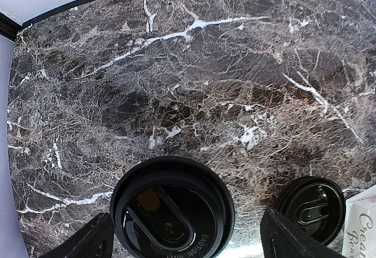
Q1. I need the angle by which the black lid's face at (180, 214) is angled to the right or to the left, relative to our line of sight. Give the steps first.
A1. Normal (right, down, forward): (-0.01, -0.04, -1.00)
Result: to the left by 3°

